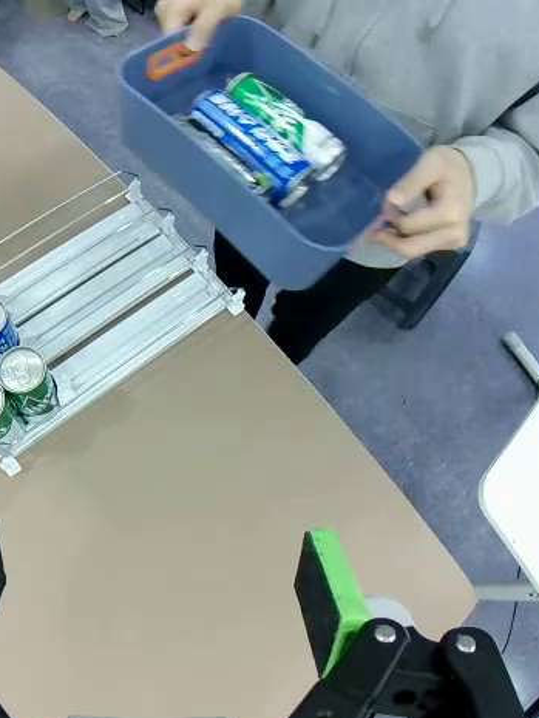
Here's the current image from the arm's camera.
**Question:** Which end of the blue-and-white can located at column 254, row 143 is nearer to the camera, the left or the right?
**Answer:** the right end

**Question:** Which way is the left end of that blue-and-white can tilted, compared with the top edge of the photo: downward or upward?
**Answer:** upward

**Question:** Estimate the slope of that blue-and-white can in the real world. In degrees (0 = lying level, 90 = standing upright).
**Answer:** 1 degree

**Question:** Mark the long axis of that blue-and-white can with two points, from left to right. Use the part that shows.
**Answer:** column 197, row 98 and column 308, row 190

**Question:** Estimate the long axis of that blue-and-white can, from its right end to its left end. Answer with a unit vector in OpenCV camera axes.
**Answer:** x=-0.69, y=-0.72, z=0.08

